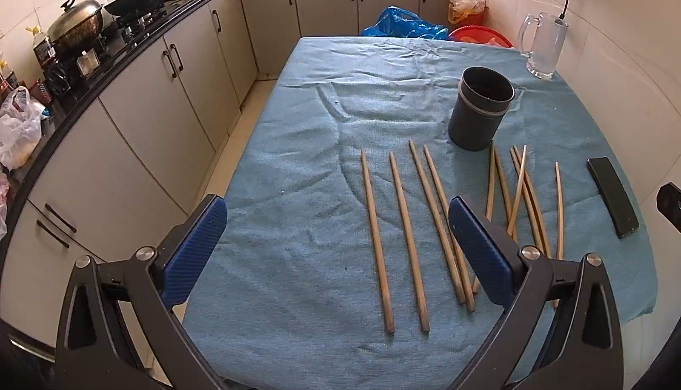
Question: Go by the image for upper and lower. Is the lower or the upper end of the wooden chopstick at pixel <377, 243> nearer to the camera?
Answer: lower

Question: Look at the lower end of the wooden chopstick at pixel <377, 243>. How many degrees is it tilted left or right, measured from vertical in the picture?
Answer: 9° right

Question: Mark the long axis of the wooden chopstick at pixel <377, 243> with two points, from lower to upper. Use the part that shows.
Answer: <390, 334> and <361, 149>

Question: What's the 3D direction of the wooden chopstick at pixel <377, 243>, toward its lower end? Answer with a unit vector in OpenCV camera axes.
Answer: x=0.07, y=0.85, z=-0.53

